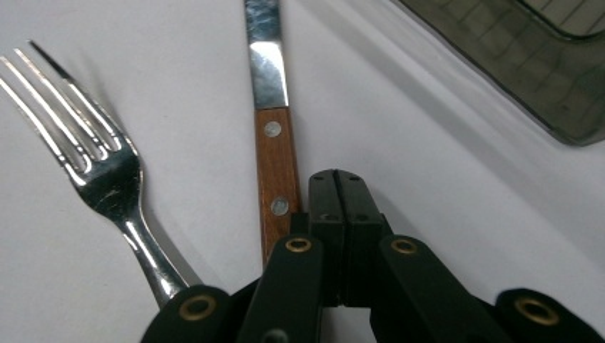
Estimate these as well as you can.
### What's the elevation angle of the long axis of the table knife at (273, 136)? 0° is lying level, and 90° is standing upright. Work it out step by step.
Ends: upper (262, 0); lower (282, 260)
Axis, lower to upper (right, down, forward): (-0.10, -0.95, 0.30)
Up: (0.03, -0.27, -0.96)
Result: 2 degrees

